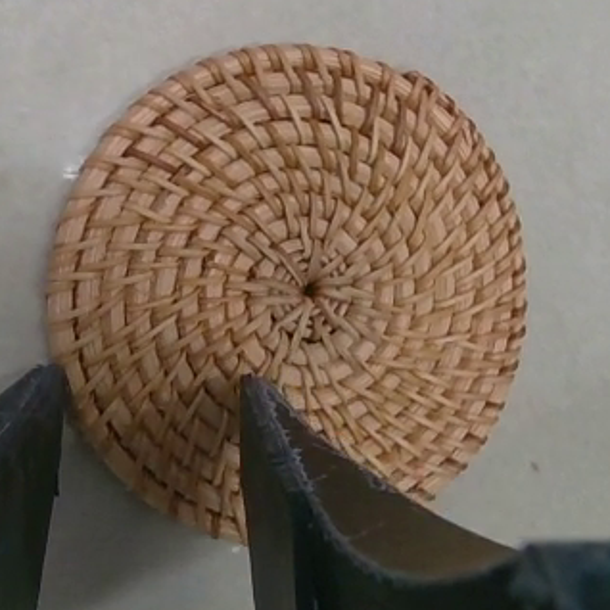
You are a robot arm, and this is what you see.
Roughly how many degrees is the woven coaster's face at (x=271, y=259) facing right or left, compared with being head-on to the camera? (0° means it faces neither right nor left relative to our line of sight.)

right by 19°

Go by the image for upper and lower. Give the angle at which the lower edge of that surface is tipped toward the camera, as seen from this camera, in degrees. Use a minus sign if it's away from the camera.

-3

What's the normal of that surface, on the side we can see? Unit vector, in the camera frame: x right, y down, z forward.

(0.36, 0.10, -0.93)

